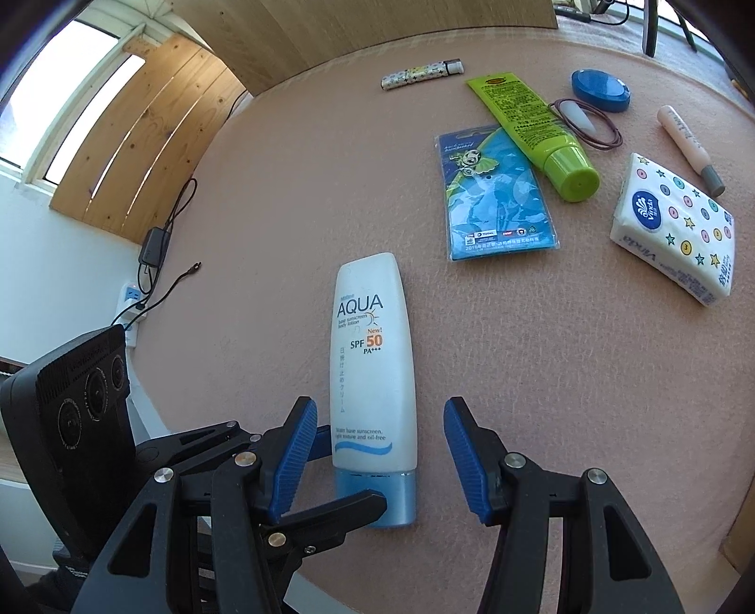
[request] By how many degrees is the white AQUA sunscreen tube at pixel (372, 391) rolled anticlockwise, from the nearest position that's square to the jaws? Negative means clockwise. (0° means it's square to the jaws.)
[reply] 3
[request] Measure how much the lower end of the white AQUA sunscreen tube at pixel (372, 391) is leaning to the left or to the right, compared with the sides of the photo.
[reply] 2° to the right
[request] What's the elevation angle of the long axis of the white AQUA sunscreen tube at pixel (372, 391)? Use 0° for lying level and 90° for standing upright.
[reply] 1°
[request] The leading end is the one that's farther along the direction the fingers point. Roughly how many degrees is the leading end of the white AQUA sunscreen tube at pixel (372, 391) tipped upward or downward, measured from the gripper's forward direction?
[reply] 60° upward
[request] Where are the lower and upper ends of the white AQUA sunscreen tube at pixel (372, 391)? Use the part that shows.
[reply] (378, 527) and (368, 253)
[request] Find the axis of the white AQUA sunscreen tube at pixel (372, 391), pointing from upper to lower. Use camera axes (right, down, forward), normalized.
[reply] x=0.04, y=0.94, z=-0.33
